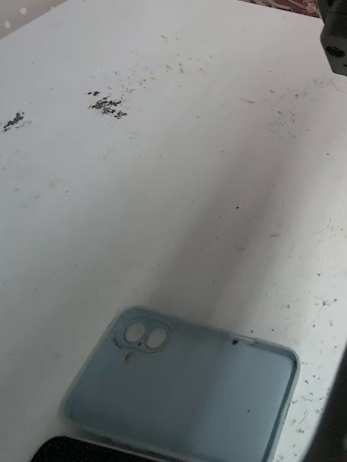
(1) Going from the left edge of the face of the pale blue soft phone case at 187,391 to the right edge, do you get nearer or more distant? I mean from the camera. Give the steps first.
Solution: Normal (right, down, forward): (-0.26, -0.55, -0.79)
Result: nearer
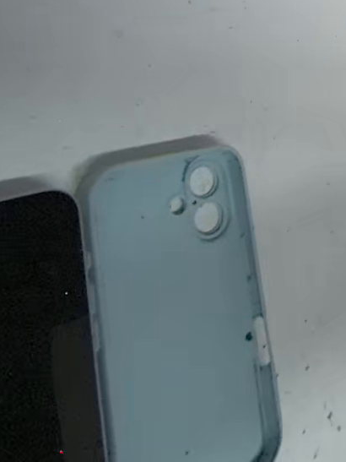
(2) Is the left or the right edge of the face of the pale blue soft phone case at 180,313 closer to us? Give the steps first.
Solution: Normal (right, down, forward): (0.61, -0.19, -0.77)
Result: left
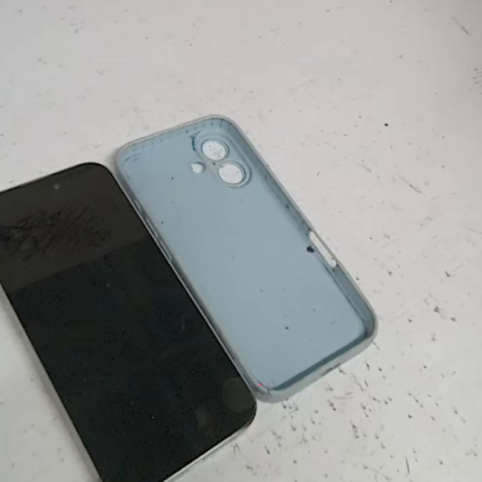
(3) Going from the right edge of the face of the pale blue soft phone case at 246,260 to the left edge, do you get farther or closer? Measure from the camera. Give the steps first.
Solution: Normal (right, down, forward): (0.20, -0.59, -0.79)
Result: closer
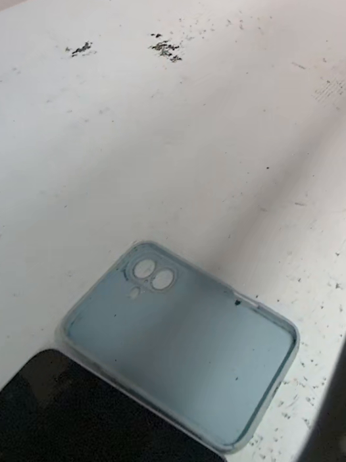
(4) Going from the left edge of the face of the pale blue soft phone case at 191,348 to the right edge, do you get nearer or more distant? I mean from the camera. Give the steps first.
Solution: Normal (right, down, forward): (-0.18, -0.58, -0.79)
Result: nearer
